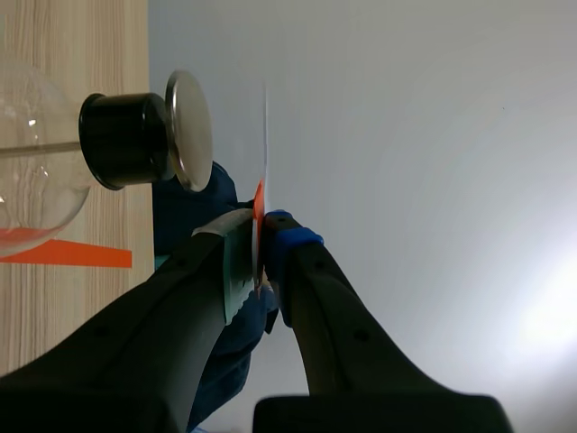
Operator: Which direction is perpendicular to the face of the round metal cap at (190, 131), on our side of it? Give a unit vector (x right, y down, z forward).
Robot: x=1.00, y=-0.06, z=-0.07
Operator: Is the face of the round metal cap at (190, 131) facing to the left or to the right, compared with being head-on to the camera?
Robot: to the right
